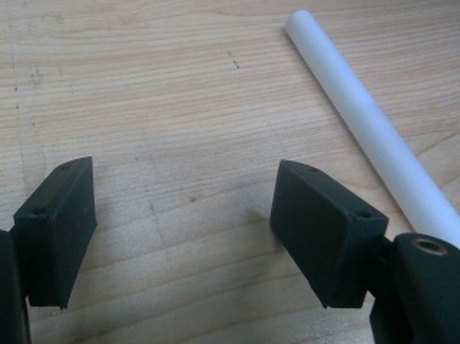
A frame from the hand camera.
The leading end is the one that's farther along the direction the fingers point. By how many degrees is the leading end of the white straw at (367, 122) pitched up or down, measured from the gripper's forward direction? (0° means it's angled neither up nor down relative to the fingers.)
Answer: 45 degrees up
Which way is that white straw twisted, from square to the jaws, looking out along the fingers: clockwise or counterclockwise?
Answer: counterclockwise
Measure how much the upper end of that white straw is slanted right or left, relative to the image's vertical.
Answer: 34 degrees left
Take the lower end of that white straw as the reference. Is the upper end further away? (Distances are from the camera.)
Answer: yes
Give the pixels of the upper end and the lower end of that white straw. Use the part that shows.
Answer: (294, 13) and (452, 248)
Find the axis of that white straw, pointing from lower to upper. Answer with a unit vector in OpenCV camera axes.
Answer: x=-0.32, y=-0.86, z=0.39
